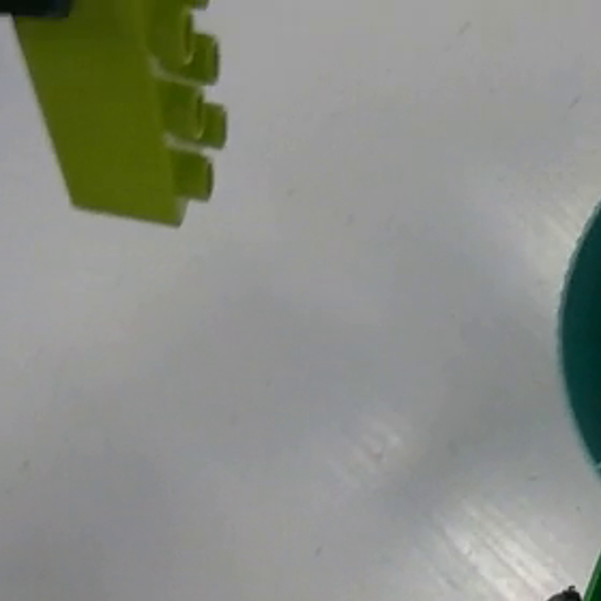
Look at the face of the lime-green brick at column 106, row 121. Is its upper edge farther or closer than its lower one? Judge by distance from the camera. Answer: closer
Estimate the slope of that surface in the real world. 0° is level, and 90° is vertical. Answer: 57 degrees
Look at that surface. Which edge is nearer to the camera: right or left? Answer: the right edge
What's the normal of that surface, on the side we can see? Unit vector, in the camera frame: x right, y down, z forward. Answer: [-0.24, 0.64, -0.73]
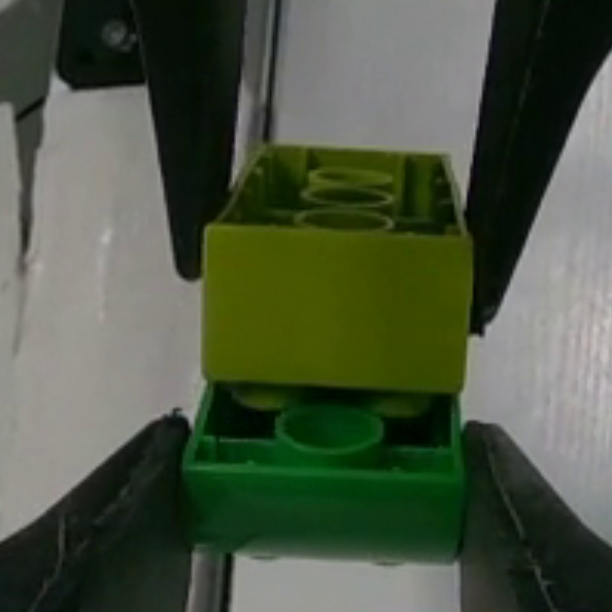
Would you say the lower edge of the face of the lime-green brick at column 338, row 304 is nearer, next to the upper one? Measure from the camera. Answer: no
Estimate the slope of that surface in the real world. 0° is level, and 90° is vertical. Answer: 34 degrees
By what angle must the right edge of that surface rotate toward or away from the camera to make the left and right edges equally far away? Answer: turn it away from the camera by 2 degrees
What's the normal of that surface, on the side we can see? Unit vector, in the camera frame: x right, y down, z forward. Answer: [-0.07, 0.22, -0.97]
